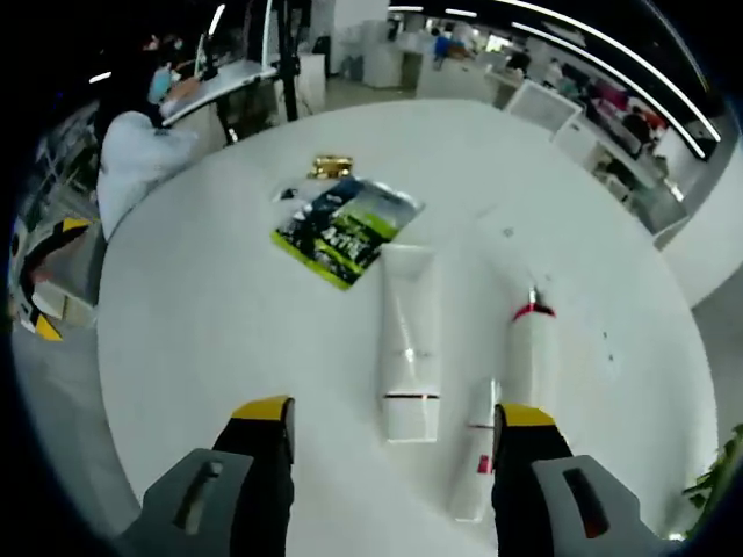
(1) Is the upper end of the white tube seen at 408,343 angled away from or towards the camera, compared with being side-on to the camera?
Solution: away
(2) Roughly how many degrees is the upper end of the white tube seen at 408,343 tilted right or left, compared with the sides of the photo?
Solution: left by 1°
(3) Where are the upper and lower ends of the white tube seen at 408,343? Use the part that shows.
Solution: 405,243 and 409,442
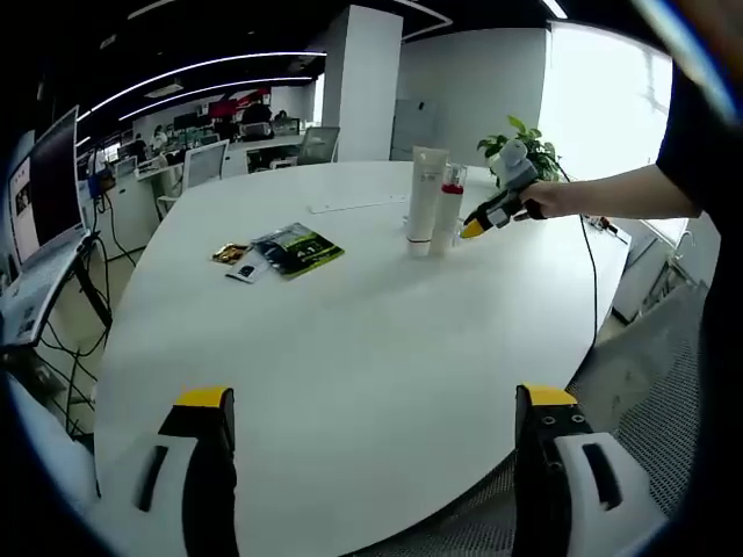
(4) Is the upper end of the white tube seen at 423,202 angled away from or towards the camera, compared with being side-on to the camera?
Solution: towards
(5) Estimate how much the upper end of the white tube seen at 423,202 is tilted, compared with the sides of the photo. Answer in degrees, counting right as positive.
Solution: 9
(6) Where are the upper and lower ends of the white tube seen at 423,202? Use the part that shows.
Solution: 431,148 and 415,256
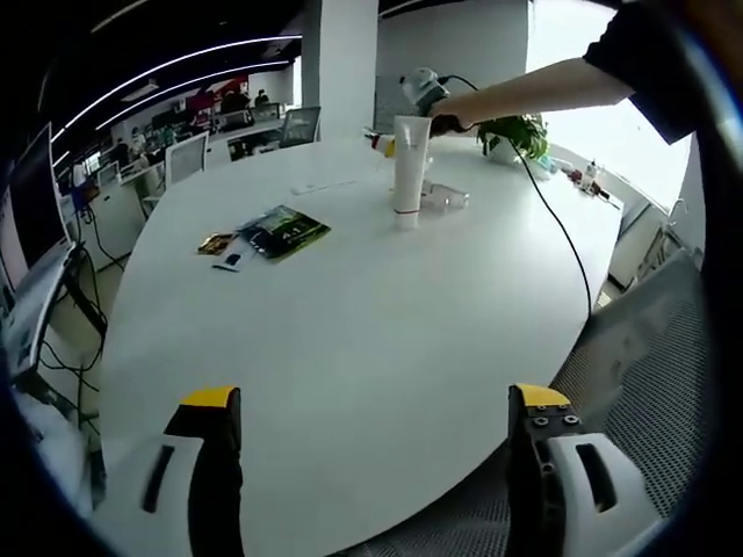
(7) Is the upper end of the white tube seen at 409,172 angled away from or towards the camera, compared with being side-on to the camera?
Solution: towards
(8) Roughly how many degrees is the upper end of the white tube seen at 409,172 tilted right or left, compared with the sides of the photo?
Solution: right by 4°
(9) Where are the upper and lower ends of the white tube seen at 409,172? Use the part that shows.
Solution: 412,116 and 404,229
